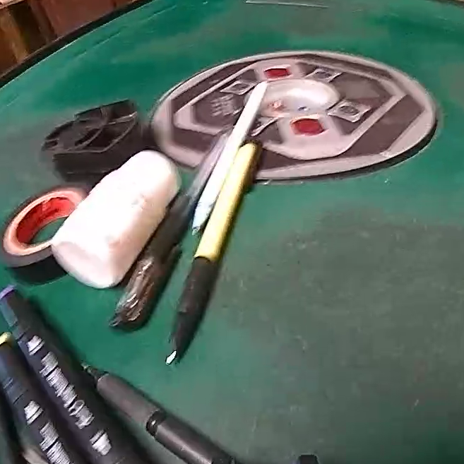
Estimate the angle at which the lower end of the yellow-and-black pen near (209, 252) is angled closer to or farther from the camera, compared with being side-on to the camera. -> 40° closer
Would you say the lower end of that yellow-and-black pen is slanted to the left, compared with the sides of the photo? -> yes
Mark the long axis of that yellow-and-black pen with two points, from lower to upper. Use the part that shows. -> (171, 364) and (252, 142)
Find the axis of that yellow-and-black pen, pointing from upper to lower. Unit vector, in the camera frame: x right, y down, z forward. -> (-0.24, 0.72, -0.65)
